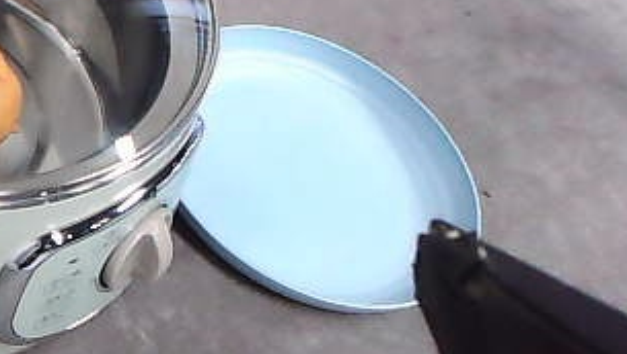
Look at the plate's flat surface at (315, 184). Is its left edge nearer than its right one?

yes

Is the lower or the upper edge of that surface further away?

the upper edge

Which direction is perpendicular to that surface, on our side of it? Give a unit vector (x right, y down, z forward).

(0.42, -0.60, -0.68)

